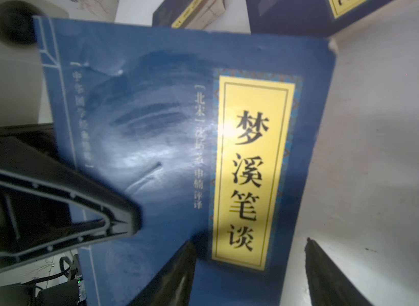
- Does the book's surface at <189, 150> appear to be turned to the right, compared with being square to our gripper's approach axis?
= no
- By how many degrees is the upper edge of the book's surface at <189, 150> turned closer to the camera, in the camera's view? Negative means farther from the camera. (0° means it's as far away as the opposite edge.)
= 18
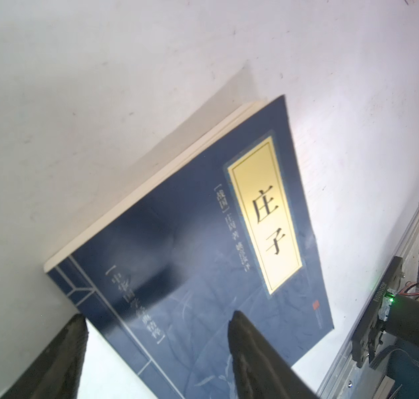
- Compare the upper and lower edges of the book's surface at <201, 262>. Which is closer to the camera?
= upper
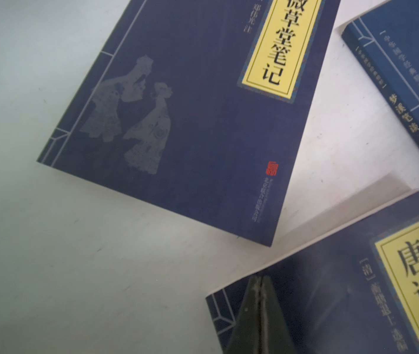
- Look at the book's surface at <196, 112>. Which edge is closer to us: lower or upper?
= lower
